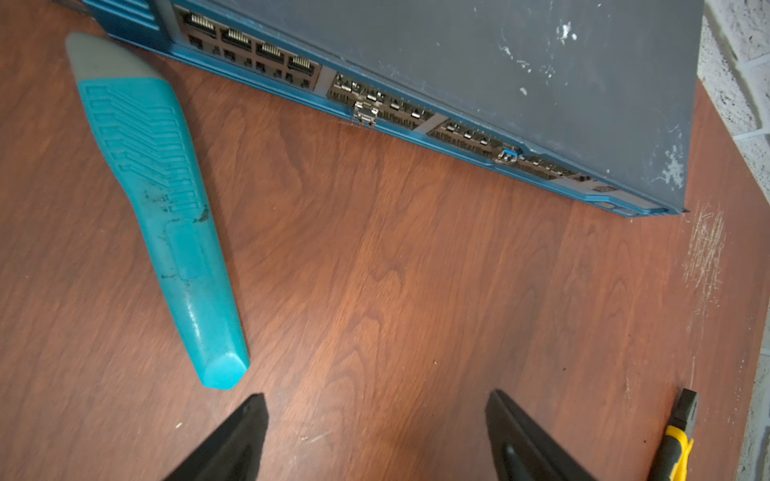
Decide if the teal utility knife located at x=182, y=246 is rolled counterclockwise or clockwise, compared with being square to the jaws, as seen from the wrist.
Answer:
CCW.
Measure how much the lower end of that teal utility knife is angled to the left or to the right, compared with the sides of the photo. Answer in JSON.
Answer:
{"direction": "right", "degrees": 20}
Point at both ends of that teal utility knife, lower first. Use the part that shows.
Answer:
x=233, y=387 and x=120, y=75
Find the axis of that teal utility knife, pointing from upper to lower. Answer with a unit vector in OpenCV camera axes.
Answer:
[0.24, 0.96, 0.16]
